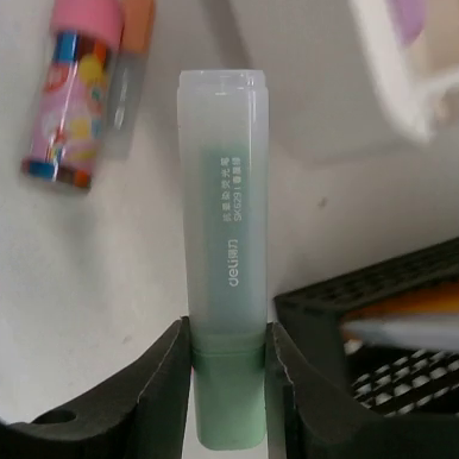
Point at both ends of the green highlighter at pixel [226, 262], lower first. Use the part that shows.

[231, 449] and [222, 70]

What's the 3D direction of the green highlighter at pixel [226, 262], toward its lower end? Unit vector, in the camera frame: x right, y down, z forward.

(0.02, 0.97, 0.23)

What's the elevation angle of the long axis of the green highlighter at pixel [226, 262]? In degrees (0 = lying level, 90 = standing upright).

13 deg

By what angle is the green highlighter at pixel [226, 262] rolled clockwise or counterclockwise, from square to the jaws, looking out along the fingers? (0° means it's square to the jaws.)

counterclockwise by 1 deg

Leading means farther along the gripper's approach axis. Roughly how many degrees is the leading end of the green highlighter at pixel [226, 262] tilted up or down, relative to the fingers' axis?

up by 59 deg

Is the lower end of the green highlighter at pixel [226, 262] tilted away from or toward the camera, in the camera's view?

away

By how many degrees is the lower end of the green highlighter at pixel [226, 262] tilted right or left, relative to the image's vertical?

right by 1 deg

